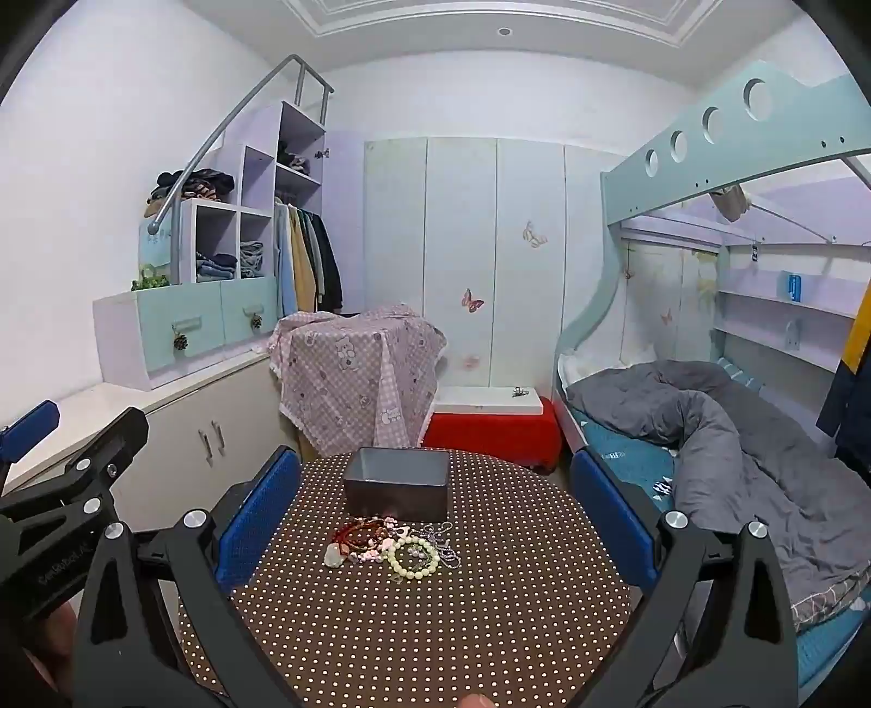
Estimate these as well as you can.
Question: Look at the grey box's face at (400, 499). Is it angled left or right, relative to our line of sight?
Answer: left

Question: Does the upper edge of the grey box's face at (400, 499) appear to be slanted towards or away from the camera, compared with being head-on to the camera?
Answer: towards

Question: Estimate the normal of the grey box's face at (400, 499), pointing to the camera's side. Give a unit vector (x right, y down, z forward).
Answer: (-0.08, 0.22, -0.97)

